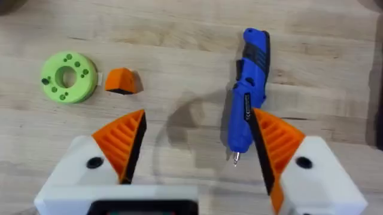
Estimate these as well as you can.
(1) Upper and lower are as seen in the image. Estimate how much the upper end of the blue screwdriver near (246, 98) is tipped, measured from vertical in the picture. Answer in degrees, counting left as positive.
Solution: -12
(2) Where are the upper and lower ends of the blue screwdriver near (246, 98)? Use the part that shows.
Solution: (261, 29) and (232, 164)
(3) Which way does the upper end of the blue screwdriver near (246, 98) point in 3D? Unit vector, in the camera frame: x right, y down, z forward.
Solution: x=0.23, y=-0.97, z=0.05
